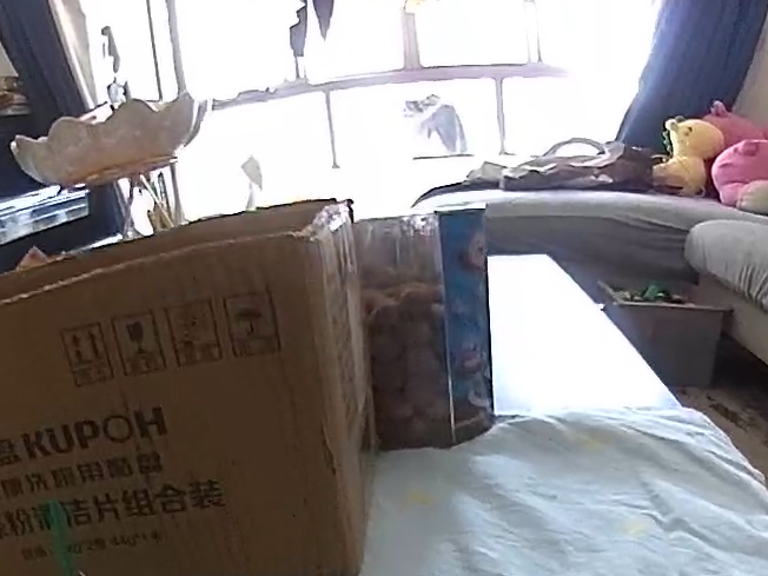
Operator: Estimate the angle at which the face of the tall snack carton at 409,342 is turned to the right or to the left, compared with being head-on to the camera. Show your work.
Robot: Normal (right, down, forward): x=-0.06, y=0.10, z=-0.99
Result: To the left by 2°
